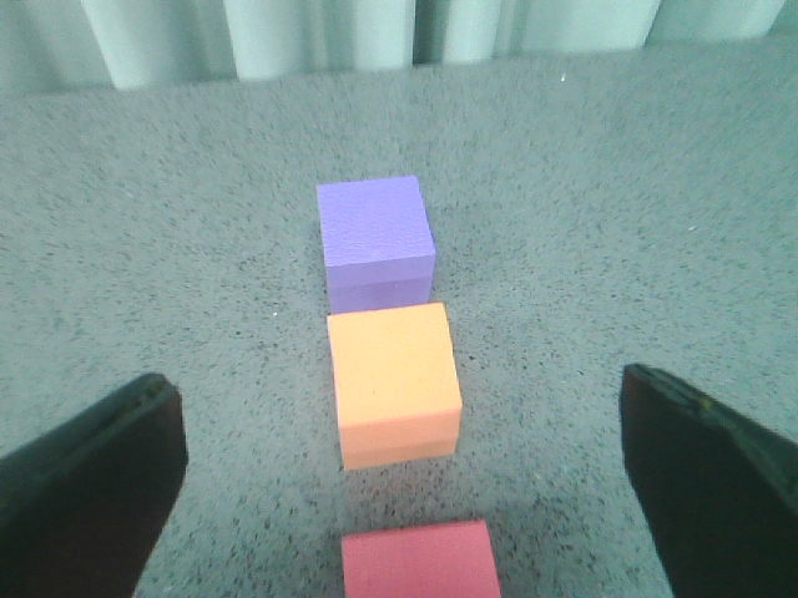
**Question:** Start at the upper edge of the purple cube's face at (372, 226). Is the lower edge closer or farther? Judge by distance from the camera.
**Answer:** Closer

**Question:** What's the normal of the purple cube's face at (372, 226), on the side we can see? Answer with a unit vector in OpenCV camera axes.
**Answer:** x=0.03, y=-0.53, z=-0.85

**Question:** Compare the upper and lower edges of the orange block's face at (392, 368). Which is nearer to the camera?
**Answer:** The lower edge

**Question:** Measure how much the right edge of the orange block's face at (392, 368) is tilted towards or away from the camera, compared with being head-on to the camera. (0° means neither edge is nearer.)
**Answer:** Away from the camera by 1 deg

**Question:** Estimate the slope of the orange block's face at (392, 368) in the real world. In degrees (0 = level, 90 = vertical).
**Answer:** 1 deg

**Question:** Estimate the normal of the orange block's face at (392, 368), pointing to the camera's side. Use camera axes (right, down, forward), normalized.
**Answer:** x=0.02, y=-0.55, z=-0.84

